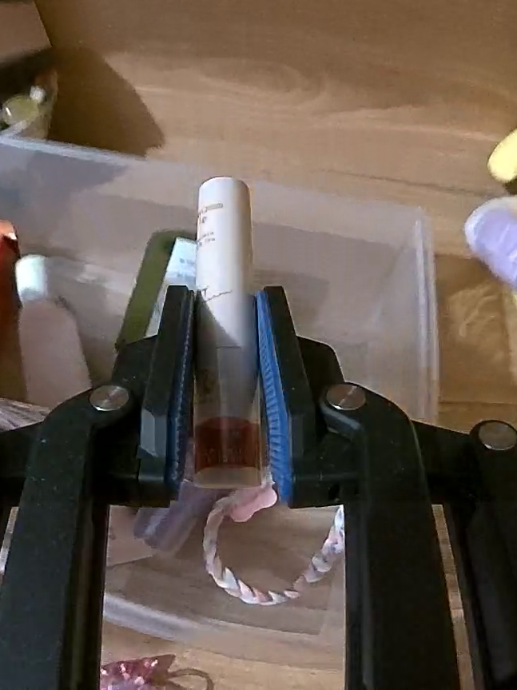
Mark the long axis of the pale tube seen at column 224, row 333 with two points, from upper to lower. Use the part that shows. column 222, row 177 and column 226, row 488
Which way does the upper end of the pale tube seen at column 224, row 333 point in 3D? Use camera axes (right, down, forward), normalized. (-0.05, -0.94, 0.34)
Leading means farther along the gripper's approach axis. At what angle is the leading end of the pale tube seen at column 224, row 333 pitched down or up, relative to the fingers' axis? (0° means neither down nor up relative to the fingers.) up by 36 deg
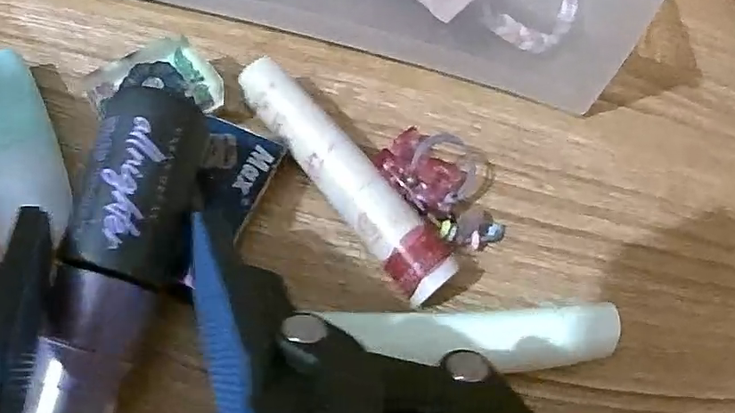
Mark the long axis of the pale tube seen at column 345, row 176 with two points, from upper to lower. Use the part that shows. column 247, row 66 and column 438, row 289
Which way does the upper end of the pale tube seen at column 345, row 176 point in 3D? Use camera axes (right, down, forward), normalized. (-0.64, -0.73, 0.25)
